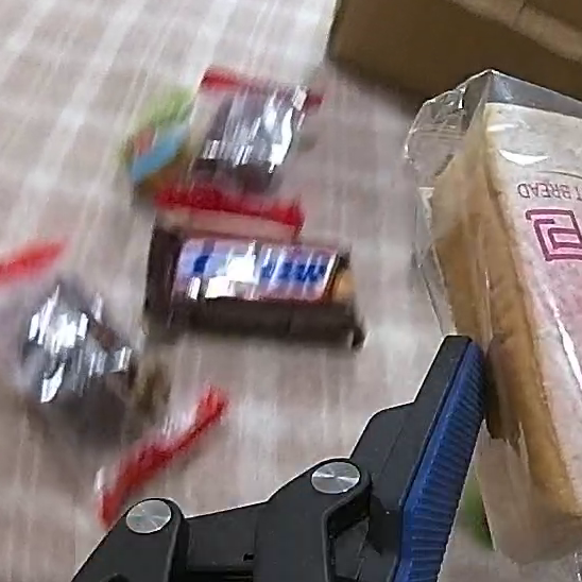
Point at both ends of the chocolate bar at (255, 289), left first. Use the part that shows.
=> (146, 279) and (365, 296)
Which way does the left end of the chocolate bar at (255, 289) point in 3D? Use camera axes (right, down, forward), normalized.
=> x=-0.99, y=-0.05, z=-0.10
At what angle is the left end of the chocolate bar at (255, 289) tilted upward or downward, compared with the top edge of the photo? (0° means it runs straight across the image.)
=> up by 4°
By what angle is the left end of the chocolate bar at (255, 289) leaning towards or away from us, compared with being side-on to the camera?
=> towards by 3°
